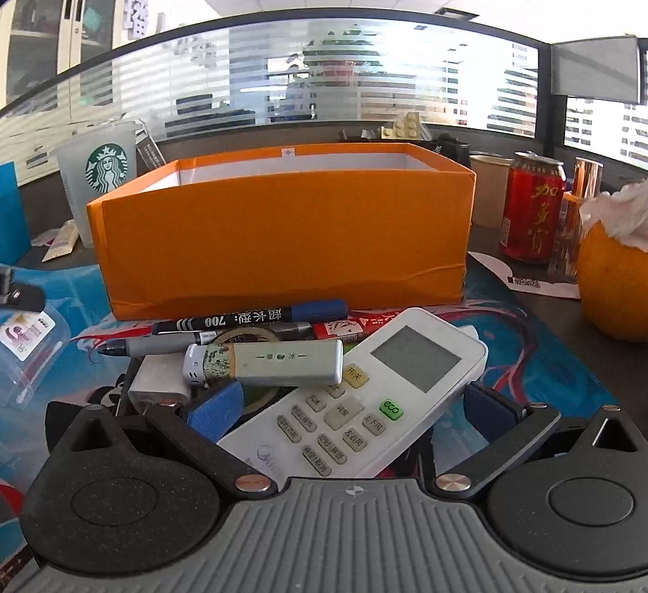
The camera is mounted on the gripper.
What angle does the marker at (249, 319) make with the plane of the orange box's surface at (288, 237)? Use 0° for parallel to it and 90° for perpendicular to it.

5°

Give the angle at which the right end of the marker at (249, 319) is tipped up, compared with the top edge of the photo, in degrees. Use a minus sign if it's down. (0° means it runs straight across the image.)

6

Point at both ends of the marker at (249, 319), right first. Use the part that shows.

(347, 308) and (152, 329)

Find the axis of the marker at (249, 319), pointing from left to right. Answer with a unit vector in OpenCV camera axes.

[0.99, -0.11, 0.04]

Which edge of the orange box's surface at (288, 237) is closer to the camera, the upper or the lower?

upper

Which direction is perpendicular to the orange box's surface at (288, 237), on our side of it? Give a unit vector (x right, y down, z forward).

[0.01, 0.48, -0.88]

